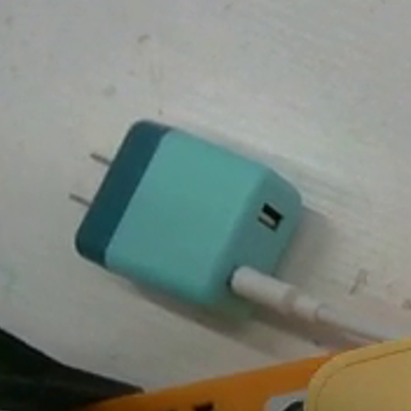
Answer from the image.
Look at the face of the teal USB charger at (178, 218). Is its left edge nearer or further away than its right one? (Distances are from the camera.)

further away

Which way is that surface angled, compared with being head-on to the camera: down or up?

up

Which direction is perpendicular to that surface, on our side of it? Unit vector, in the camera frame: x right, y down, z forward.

[-0.38, -0.30, -0.87]

